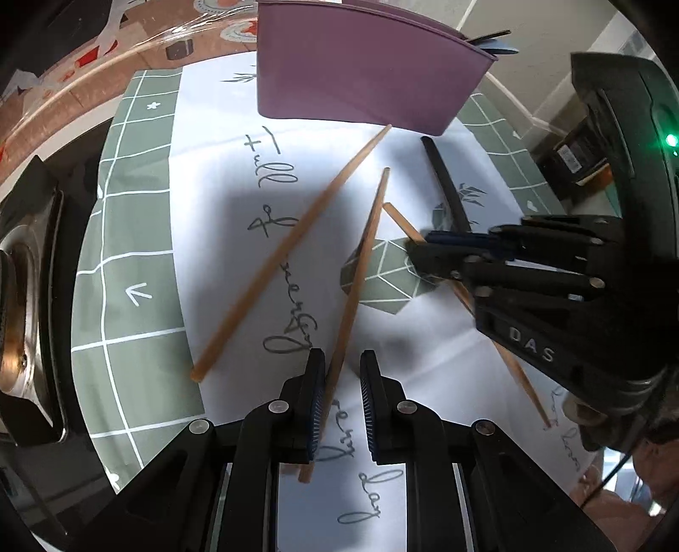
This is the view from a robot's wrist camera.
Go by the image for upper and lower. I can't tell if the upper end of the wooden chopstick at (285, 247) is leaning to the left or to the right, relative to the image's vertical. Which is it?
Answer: right
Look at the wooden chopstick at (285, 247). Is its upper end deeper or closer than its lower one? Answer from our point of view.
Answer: deeper
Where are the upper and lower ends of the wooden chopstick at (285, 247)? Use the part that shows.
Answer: (390, 124) and (194, 381)
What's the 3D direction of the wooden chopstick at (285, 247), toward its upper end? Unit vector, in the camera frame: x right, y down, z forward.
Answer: [0.49, -0.78, 0.39]
